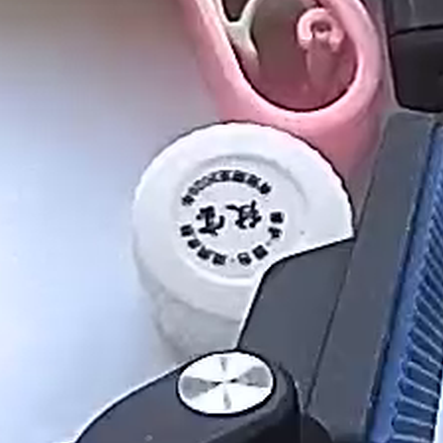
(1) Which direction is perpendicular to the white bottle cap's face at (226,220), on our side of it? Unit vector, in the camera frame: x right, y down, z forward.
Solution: (-0.06, -0.41, -0.91)
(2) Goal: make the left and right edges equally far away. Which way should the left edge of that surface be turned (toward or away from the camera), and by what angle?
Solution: Turn it toward the camera by 4°
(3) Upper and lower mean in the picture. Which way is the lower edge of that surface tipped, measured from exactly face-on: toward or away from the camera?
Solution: Toward
